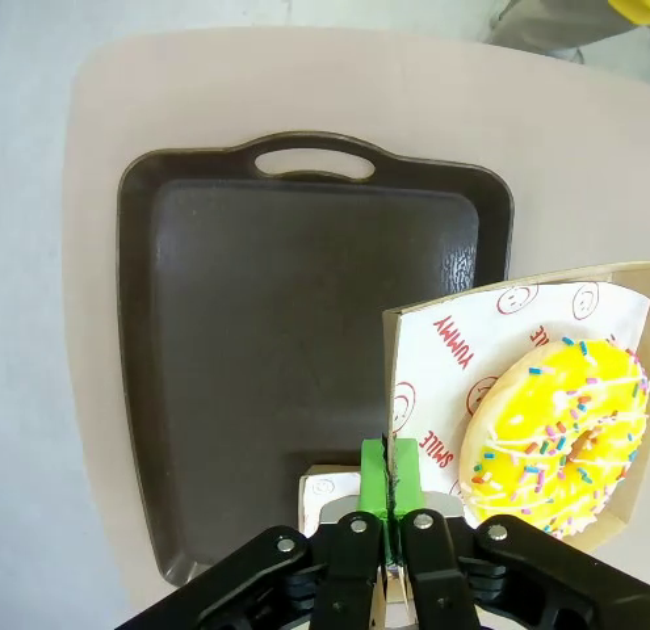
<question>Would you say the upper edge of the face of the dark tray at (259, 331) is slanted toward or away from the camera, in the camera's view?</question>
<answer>Toward</answer>
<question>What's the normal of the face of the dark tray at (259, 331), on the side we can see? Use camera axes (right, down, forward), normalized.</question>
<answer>x=-0.04, y=0.20, z=-0.98</answer>
